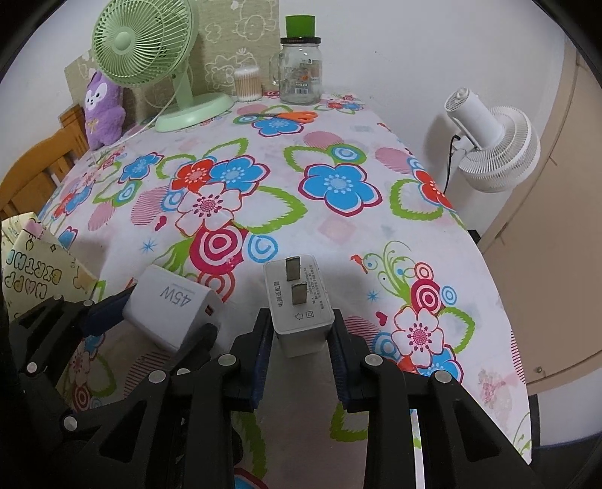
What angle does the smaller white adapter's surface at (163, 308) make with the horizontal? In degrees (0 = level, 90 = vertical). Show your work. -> Normal (right, down, forward): x=-0.01, y=-0.59, z=-0.80
Up: x=0.00, y=-0.61, z=-0.79
Result: 1°
